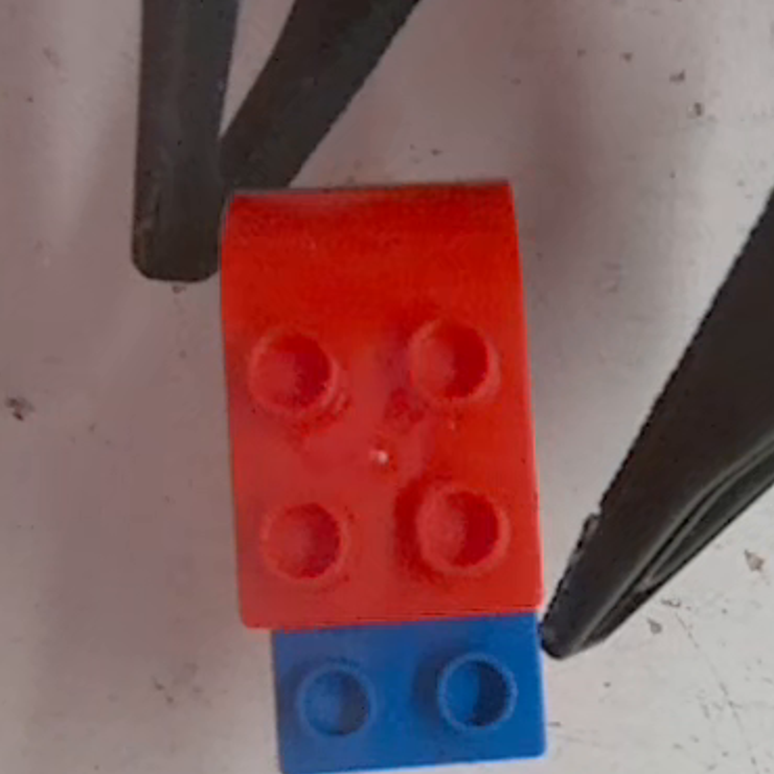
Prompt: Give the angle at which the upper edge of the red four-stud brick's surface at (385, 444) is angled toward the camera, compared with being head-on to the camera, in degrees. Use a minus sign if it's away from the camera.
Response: -6

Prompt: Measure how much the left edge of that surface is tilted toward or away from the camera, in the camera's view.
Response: 4 degrees away from the camera

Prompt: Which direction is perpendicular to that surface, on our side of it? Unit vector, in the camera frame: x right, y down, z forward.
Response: [-0.07, -0.15, -0.99]

